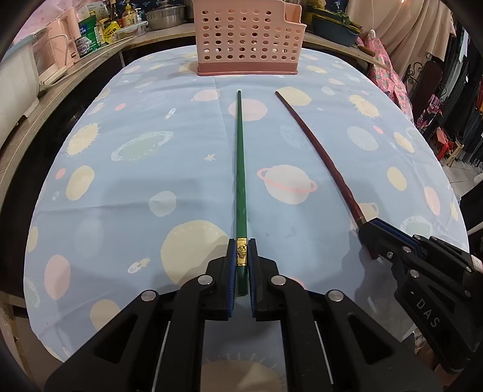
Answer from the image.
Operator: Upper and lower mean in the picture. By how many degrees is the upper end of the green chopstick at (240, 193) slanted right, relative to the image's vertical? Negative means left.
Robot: -1
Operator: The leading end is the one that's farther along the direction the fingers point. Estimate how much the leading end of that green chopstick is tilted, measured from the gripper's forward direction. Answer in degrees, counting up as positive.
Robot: 44
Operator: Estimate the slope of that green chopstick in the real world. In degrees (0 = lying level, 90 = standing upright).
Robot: 1°
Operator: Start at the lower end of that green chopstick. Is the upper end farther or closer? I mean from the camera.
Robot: Farther
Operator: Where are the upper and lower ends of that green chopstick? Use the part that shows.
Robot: (239, 90) and (242, 295)
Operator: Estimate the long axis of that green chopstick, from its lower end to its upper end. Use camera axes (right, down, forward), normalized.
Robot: (-0.02, -0.86, 0.51)
